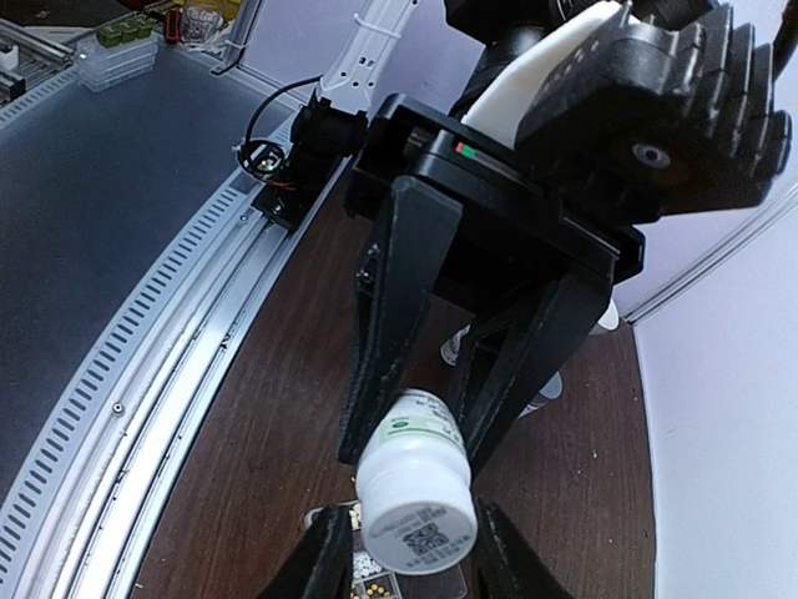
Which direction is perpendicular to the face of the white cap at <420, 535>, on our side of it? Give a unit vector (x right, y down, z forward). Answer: [-0.03, 0.26, -0.97]
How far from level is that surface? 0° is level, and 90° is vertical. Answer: 57 deg
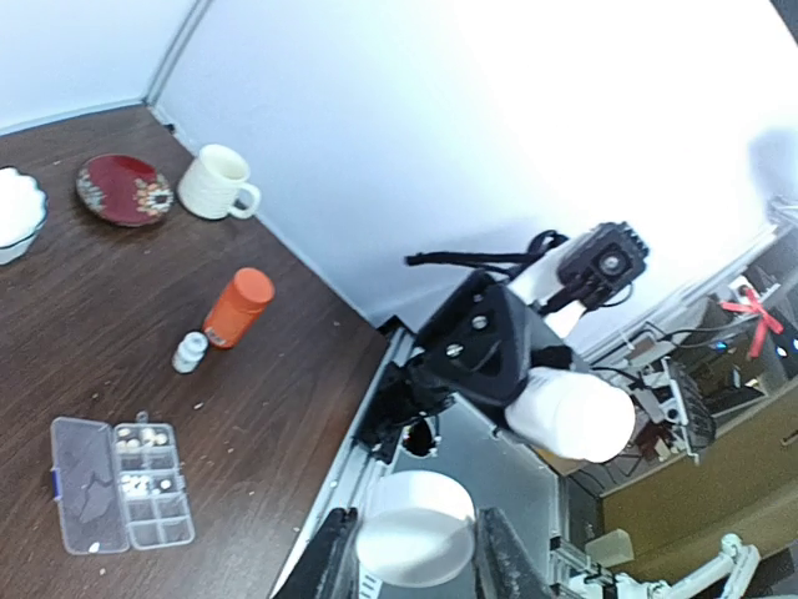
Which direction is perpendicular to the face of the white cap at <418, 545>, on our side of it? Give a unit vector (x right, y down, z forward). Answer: [-0.02, 0.02, -1.00]
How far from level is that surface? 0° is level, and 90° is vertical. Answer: 62 deg
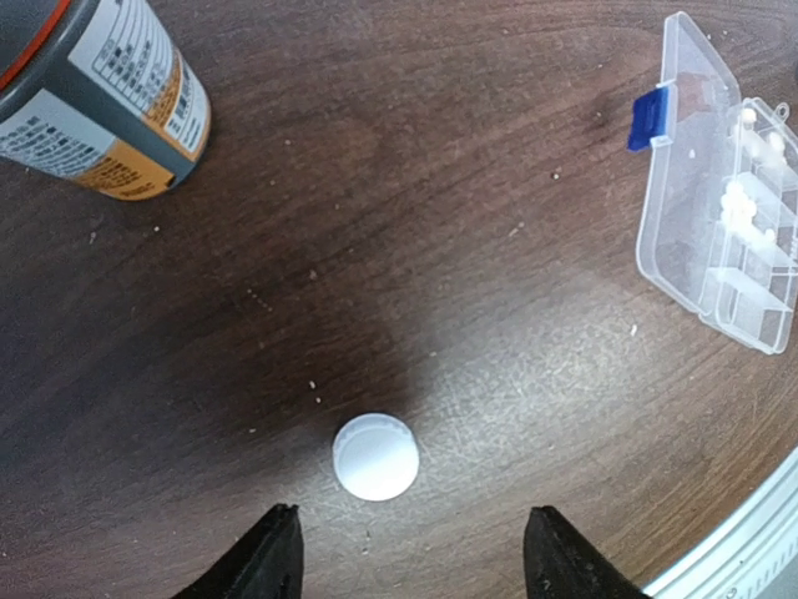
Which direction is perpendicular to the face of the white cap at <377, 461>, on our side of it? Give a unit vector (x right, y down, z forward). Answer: [0.16, 0.02, -0.99]
